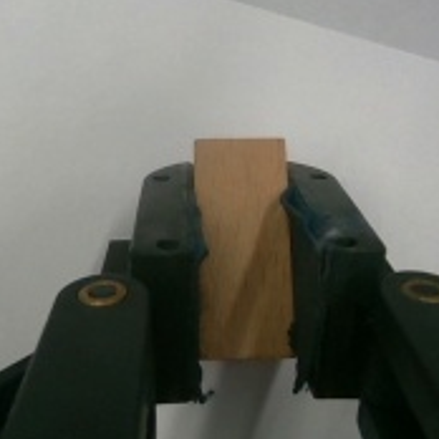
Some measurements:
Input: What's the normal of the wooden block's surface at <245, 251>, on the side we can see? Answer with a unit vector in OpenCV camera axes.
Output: x=0.02, y=-0.15, z=-0.99
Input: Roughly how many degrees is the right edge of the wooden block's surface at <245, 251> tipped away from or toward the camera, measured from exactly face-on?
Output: away by 4 deg
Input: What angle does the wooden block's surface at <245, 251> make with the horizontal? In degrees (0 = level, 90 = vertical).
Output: 5 deg
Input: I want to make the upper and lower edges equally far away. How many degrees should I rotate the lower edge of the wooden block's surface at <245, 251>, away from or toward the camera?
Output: turn it away from the camera by 5 deg
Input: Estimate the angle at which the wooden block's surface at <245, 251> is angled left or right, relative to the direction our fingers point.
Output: 0 deg
